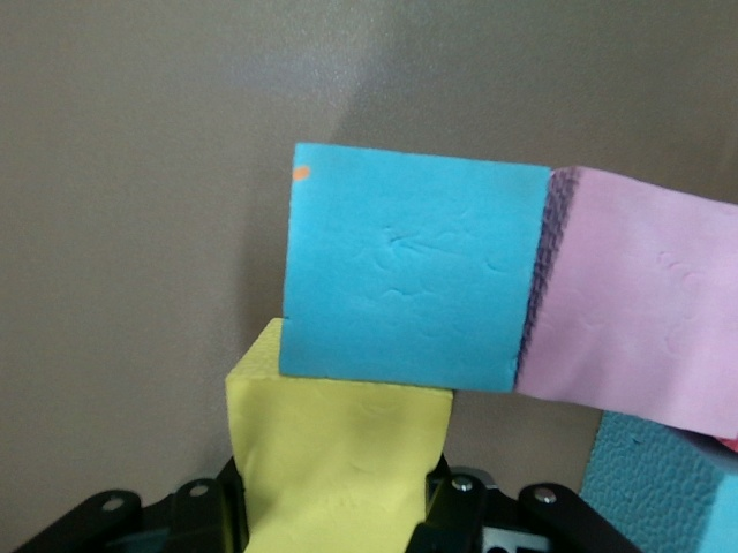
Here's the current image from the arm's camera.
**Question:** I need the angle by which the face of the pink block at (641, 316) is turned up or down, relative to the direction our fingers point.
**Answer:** 3 degrees down

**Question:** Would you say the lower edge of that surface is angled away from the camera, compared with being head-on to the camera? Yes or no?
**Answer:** yes

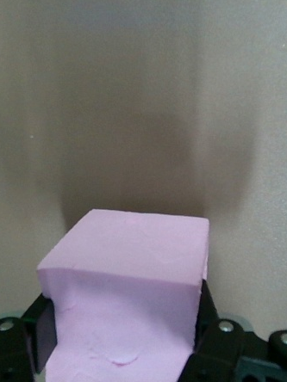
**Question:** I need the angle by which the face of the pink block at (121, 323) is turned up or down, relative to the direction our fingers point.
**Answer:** 12 degrees down

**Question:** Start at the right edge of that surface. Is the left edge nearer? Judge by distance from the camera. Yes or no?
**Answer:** no

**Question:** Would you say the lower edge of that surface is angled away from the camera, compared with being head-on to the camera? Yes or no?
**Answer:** yes

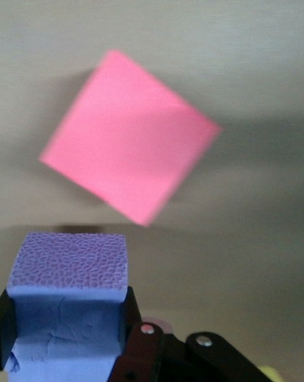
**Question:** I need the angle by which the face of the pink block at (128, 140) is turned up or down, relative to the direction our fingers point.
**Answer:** 12 degrees down

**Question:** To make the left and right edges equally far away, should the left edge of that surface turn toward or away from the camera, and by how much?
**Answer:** turn it 7 degrees away from the camera

